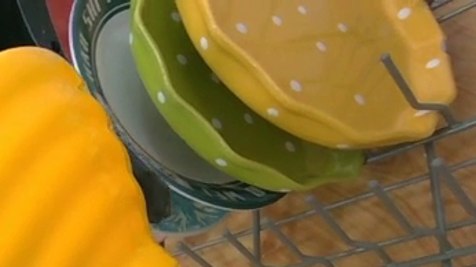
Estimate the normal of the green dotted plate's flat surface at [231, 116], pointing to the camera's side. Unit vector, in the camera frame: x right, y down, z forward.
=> x=0.63, y=-0.51, z=-0.59
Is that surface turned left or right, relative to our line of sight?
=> right
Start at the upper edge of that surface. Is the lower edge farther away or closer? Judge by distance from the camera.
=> closer
